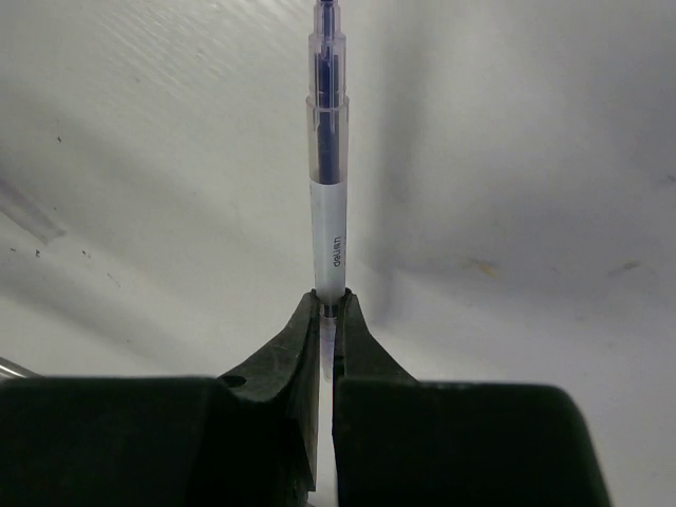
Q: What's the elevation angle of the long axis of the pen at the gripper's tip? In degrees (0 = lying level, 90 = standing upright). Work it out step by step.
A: Ends: lower (x=330, y=316); upper (x=326, y=0)
Axis, upper to lower (right, down, forward): (0.00, 0.73, 0.69)
Up: (-0.24, 0.67, -0.71)
Result: 0°.
